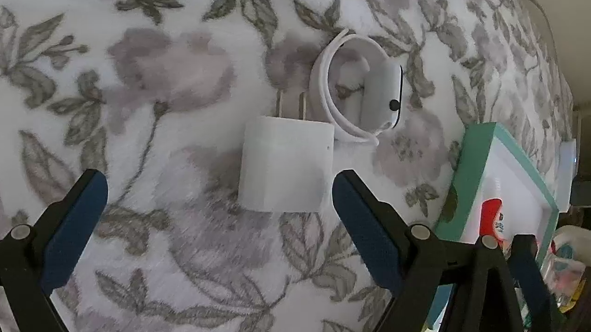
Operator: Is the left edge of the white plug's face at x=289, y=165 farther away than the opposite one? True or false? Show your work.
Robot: Normal (right, down, forward): (0.34, 0.05, -0.94)
Result: False.
